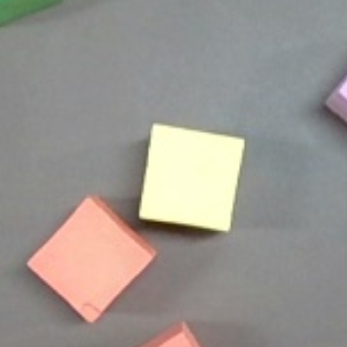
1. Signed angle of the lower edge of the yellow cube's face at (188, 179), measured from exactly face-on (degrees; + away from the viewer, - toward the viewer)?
0
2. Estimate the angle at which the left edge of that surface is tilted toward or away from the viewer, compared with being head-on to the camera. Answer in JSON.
{"direction": "away", "degrees": 3}
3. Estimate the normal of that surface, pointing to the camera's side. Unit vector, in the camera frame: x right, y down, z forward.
[-0.06, -0.01, -1.00]
